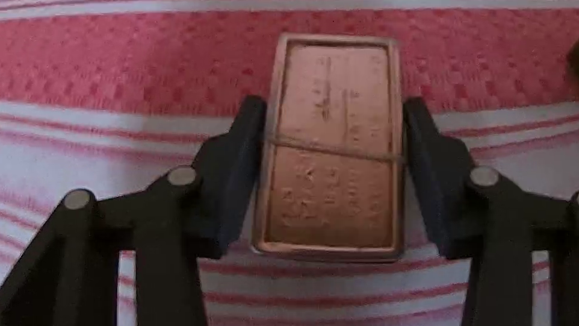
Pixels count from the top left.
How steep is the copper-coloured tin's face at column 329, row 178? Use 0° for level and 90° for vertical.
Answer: 2°
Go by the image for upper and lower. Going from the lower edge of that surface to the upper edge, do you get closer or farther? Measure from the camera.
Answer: farther
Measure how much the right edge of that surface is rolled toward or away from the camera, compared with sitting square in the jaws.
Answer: 2° away from the camera
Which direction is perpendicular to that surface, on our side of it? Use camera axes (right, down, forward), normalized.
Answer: x=-0.06, y=-0.25, z=-0.97
